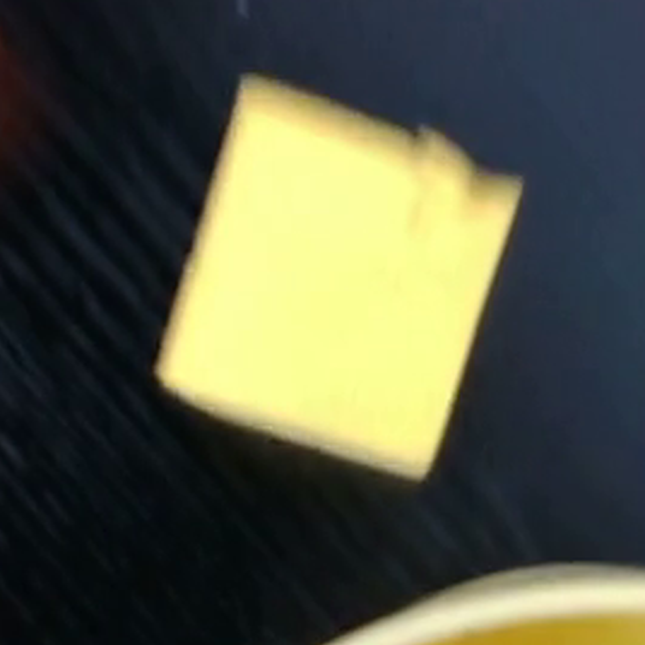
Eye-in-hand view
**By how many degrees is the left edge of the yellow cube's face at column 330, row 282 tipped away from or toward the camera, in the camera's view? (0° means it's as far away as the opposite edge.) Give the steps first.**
Normal (right, down, forward): [-0.04, -0.13, -0.99]
Result: 2 degrees away from the camera.

